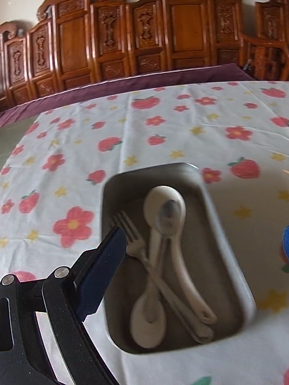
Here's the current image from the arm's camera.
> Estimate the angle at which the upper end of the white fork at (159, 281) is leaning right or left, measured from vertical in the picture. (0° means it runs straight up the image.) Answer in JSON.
{"direction": "left", "degrees": 35}
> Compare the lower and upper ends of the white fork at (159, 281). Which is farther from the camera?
upper
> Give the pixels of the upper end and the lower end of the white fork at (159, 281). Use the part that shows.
(118, 213) and (208, 342)
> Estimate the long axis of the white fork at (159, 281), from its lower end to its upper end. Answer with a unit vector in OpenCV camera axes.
(-0.44, -0.62, 0.65)
